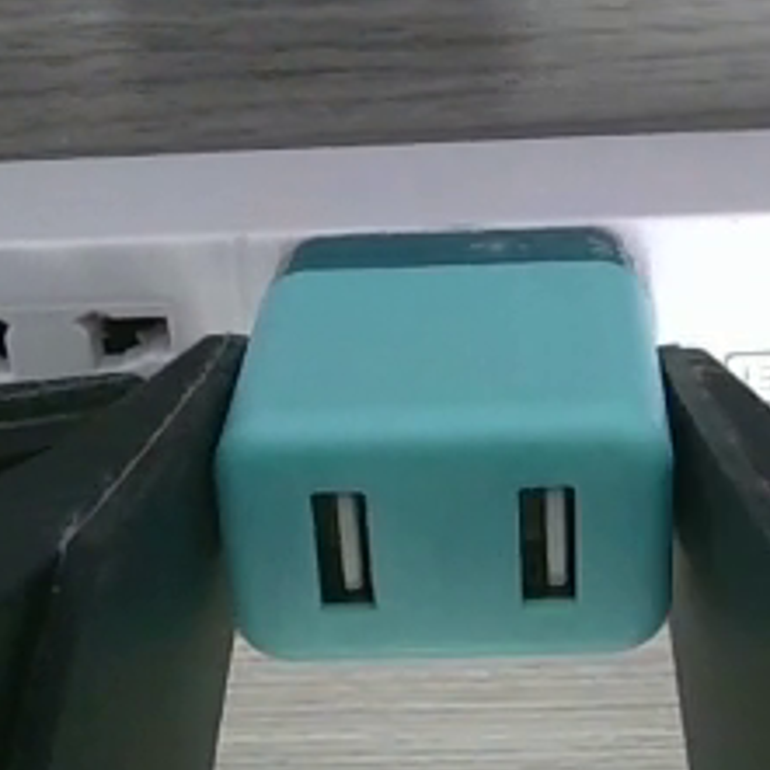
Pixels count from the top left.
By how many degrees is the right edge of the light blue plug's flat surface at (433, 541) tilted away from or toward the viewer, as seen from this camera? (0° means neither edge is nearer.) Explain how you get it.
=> Normal (right, down, forward): x=-0.13, y=0.43, z=-0.89
Result: 7° toward the viewer.
